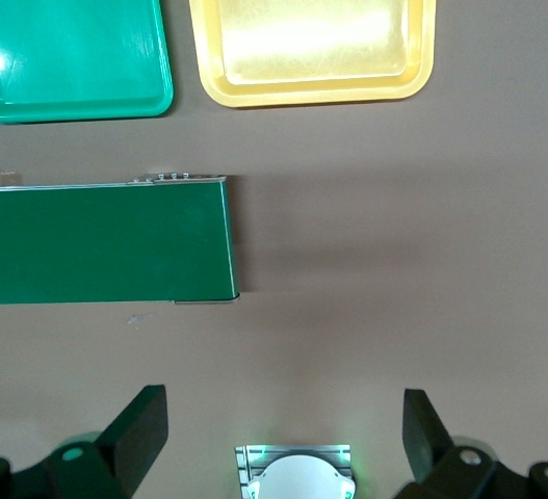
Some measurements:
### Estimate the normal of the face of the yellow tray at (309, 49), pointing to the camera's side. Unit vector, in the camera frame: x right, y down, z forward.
[-0.13, 0.35, -0.93]

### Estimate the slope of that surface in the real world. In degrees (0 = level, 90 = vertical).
0 deg

